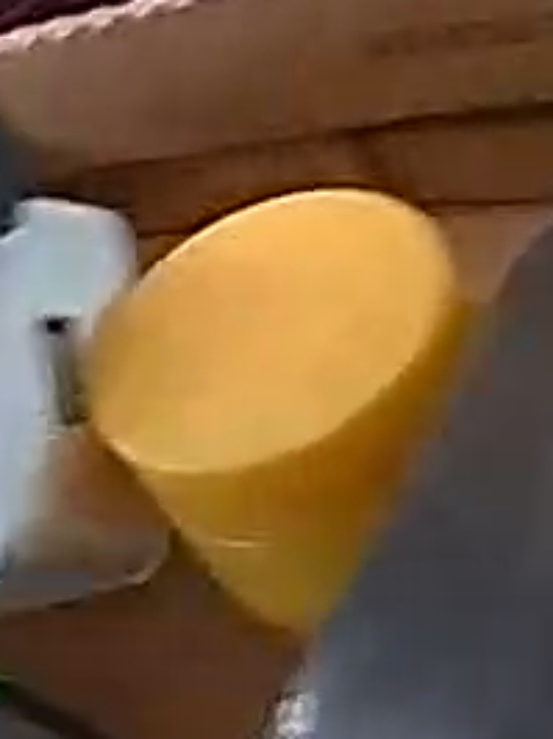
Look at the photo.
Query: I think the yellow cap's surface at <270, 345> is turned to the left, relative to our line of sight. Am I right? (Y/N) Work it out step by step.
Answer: Normal (right, down, forward): (-0.48, -0.57, -0.67)
Result: Y
